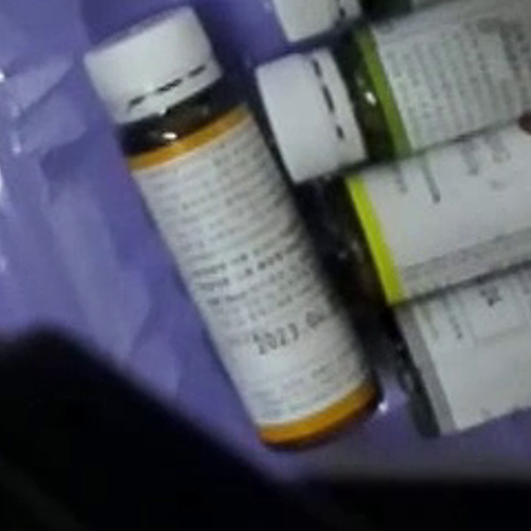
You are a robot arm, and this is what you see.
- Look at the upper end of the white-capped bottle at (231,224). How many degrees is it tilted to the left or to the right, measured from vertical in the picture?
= 28° left
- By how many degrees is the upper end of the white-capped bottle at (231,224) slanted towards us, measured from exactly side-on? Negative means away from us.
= 6
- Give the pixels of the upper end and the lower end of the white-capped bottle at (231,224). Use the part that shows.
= (128,29) and (339,431)
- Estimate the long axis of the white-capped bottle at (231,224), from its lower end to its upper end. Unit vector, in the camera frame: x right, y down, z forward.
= (-0.46, -0.88, -0.14)
